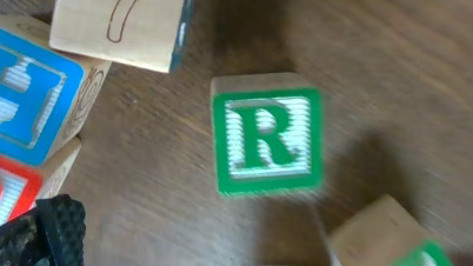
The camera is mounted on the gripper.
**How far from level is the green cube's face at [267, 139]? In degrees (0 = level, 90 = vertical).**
1 degree.

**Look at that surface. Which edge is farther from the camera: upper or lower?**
Lower.

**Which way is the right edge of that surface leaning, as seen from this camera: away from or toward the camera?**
Away.

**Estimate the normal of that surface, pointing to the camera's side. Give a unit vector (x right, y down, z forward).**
(0.07, 0.28, -0.96)

